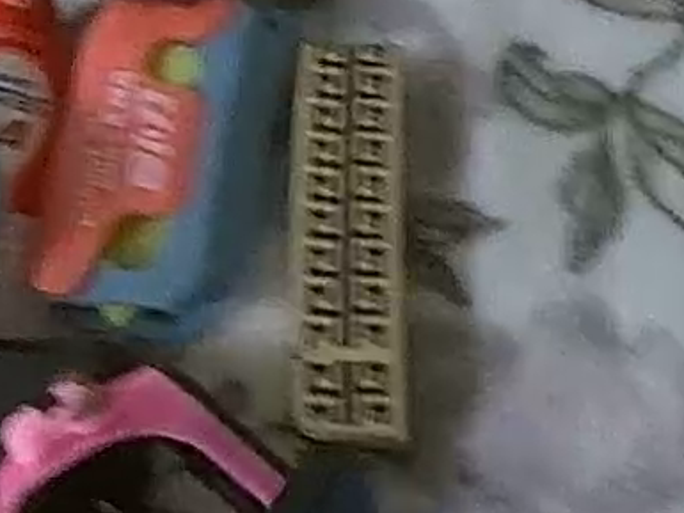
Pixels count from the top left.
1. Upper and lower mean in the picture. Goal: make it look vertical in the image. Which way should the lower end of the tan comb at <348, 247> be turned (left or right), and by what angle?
Turn it right by 2°.
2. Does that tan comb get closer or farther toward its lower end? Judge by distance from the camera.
Closer.
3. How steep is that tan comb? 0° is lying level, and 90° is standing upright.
0°.
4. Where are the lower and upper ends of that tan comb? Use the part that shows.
<346, 451> and <359, 42>
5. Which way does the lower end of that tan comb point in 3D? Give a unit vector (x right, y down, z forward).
[-0.03, 0.93, -0.37]
